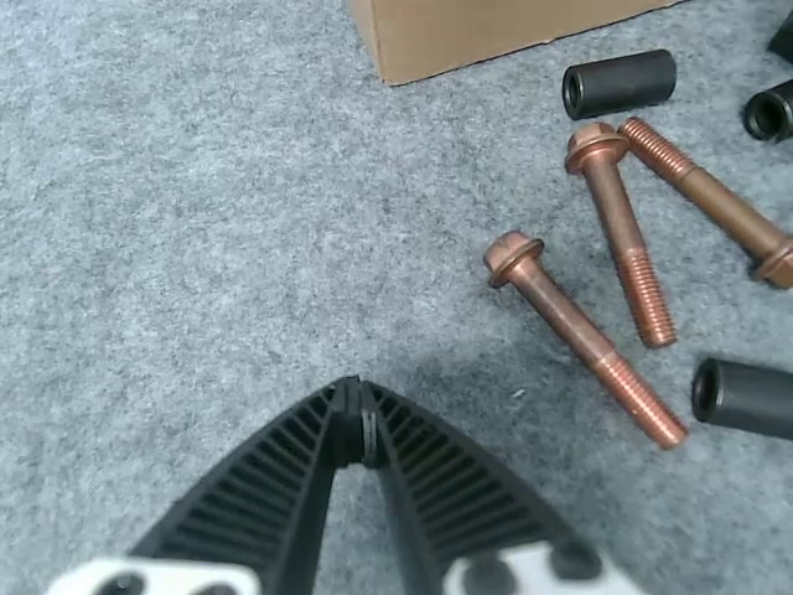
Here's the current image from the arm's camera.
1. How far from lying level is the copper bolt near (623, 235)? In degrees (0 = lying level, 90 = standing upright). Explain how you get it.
Ends: upper (587, 125); lower (661, 346)
Axis, lower to upper (right, down, forward): (-0.15, -0.92, 0.36)
Up: (-0.06, -0.42, -0.91)
Result: 4 degrees
